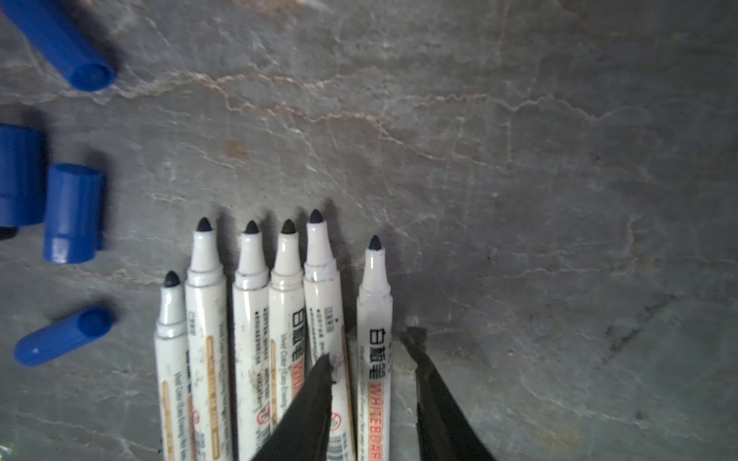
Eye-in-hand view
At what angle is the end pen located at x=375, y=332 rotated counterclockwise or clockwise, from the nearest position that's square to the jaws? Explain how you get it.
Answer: Ends: upper x=374, y=235; lower x=375, y=460
Axis, lower to upper (right, down, forward): x=-0.01, y=-0.97, z=-0.26
Fingers: x=0.01, y=-0.48, z=0.88
Result: 0°
